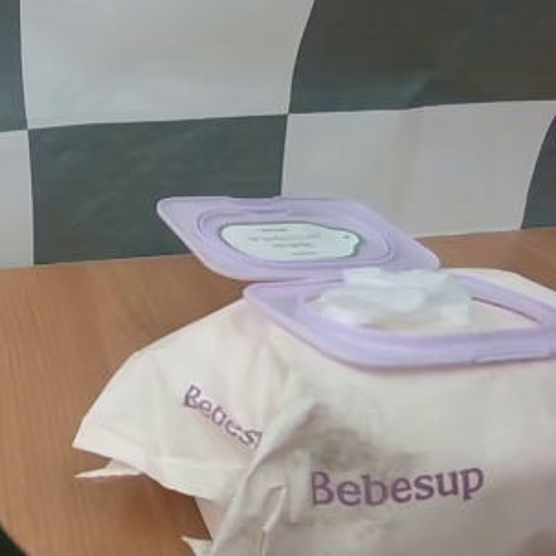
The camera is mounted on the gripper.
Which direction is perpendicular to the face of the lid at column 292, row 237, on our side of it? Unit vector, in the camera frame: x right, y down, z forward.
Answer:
x=0.27, y=-0.85, z=-0.45
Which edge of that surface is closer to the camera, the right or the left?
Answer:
left
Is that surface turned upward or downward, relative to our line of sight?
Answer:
up
